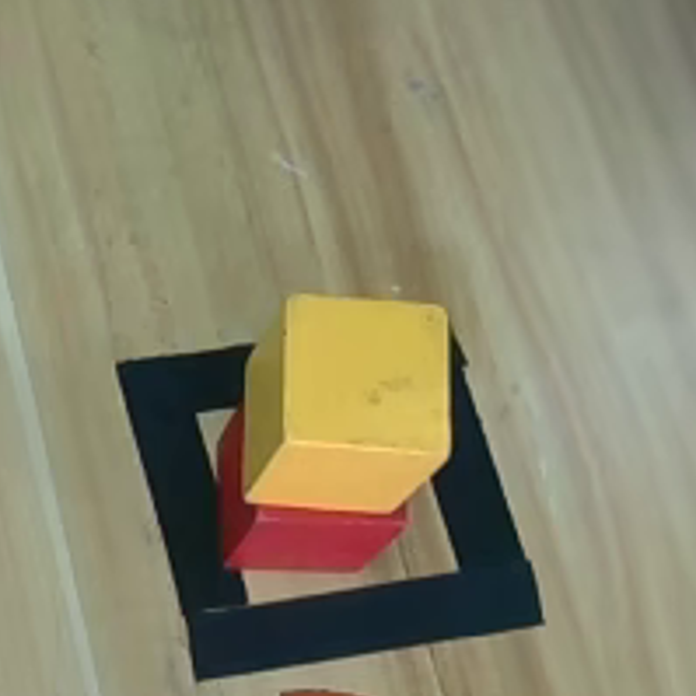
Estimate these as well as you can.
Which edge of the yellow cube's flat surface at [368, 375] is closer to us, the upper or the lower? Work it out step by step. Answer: Normal (right, down, forward): [0.25, -0.47, -0.85]
Result: Lower.
